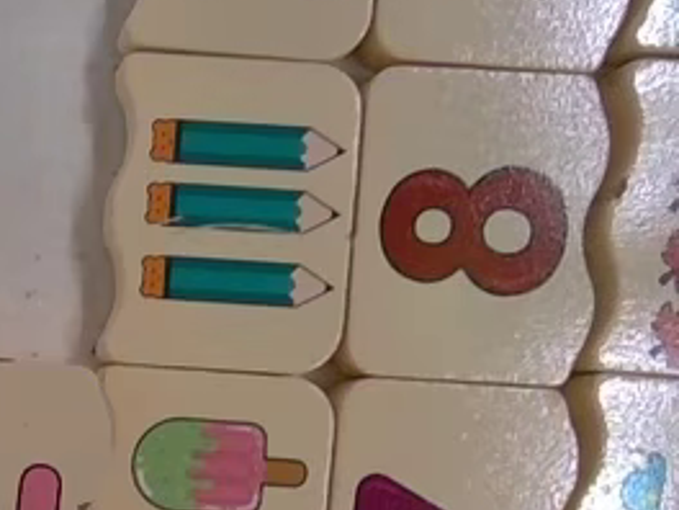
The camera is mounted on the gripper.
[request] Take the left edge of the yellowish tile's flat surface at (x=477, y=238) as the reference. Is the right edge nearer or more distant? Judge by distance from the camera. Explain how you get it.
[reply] Normal (right, down, forward): [0.41, -0.16, -0.90]
Result: More distant
